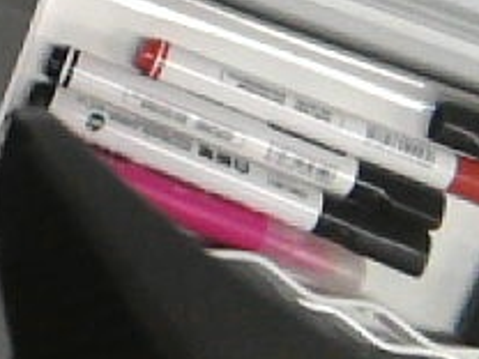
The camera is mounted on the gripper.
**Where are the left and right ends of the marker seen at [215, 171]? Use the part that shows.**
[30, 93] and [427, 259]

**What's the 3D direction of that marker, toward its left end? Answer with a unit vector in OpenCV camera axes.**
[-0.91, -0.36, -0.20]

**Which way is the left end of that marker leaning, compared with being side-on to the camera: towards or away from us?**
Towards.

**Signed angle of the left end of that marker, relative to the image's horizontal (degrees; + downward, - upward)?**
-23

